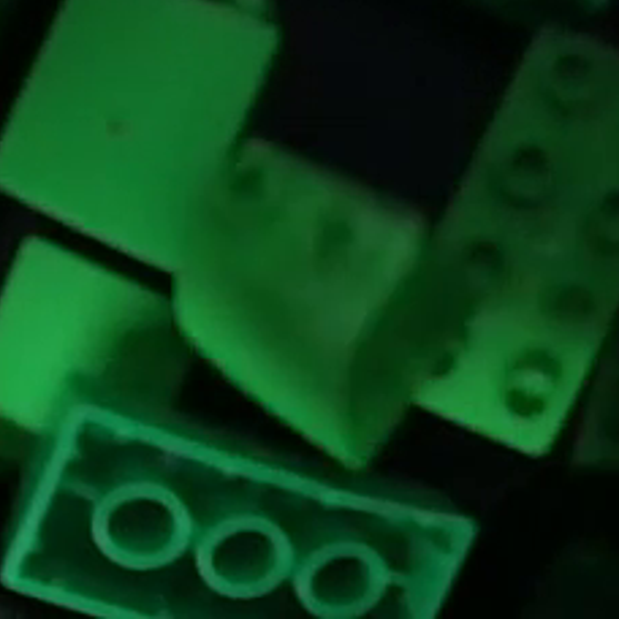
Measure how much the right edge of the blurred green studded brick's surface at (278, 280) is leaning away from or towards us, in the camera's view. Towards us by 3°
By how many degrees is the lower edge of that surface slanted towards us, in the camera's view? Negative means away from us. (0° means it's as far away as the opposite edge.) -6
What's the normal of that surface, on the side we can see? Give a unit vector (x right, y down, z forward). (-0.02, 0.13, -0.99)
